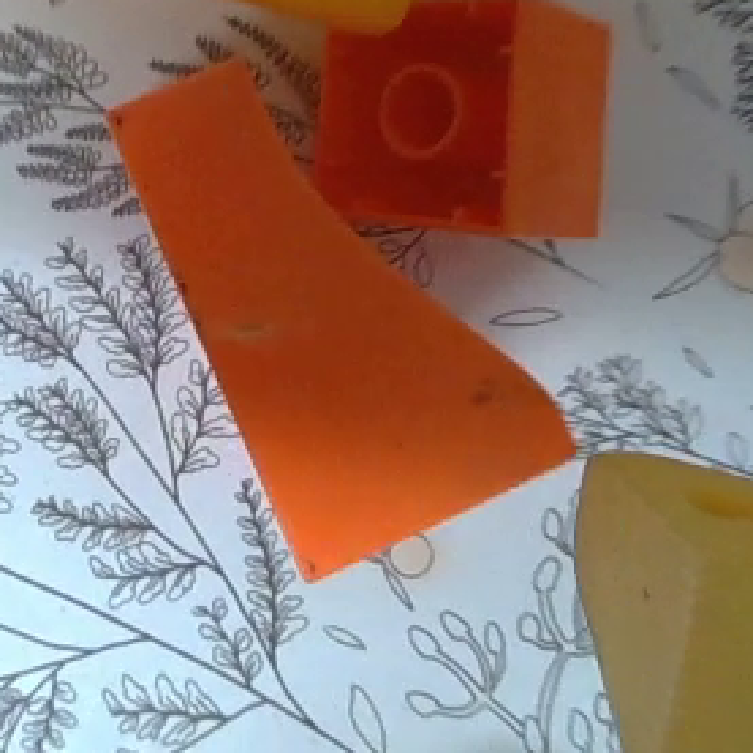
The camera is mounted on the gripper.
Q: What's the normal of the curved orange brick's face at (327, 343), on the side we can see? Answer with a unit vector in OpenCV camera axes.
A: [0.17, 0.18, -0.97]
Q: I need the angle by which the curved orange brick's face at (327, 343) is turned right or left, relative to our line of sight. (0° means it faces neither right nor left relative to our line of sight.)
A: 7° right
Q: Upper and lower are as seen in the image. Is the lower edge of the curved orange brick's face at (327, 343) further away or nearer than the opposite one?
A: further away
